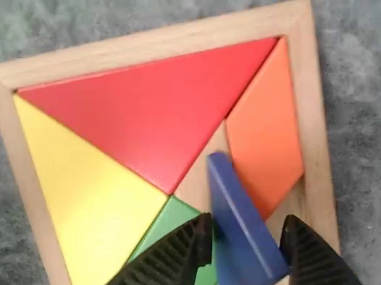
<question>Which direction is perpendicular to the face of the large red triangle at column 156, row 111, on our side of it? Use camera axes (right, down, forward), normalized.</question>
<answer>[-0.21, 0.13, -0.97]</answer>
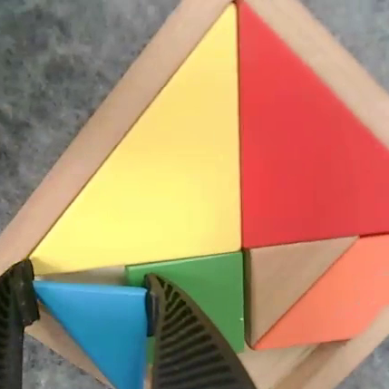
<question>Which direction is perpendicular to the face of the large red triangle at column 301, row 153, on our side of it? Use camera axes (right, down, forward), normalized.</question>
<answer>[0.29, 0.20, -0.94]</answer>
